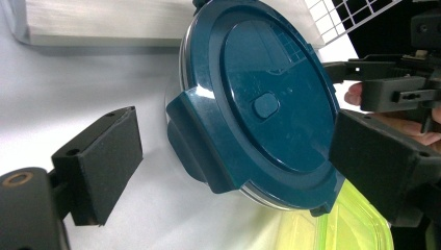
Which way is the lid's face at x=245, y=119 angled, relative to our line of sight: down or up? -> Up.
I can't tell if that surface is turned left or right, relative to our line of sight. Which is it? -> Right.
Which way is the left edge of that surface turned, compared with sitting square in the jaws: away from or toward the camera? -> Toward.
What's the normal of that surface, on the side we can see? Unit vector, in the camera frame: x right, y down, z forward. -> [0.59, -0.31, -0.74]
